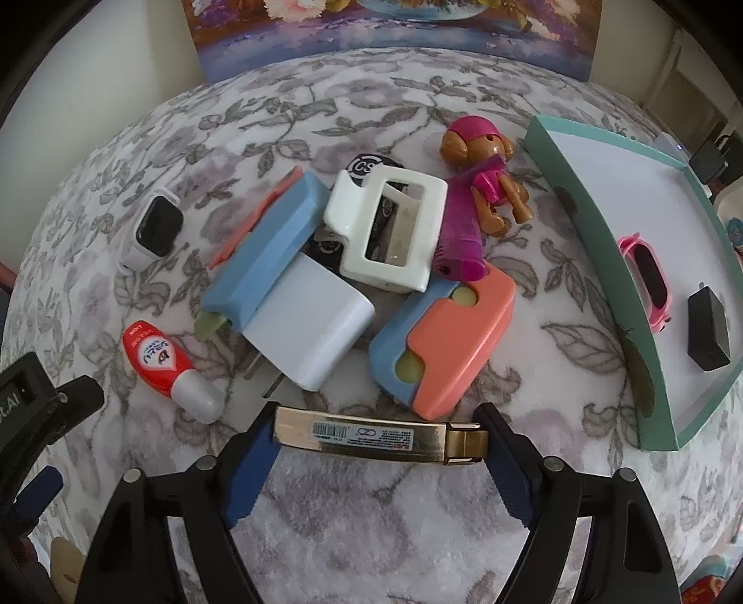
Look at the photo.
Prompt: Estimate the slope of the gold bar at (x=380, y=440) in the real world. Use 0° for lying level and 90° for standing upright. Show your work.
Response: Ends: left (x=274, y=423); right (x=487, y=446)
Axis, right to left (right, down, forward): (-0.99, -0.07, 0.13)
Up: (-0.06, -0.37, -0.93)
Result: 2 degrees

